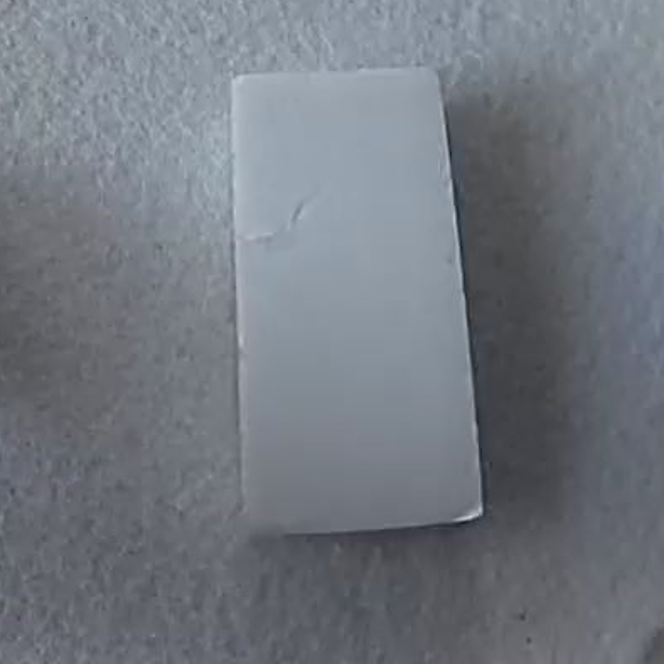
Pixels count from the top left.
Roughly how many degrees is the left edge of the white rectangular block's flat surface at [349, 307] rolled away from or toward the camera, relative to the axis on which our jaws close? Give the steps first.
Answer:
Normal (right, down, forward): [0.03, -0.15, -0.99]
Line between the fingertips: [1.00, -0.01, 0.06]
Result: Away by 2°.
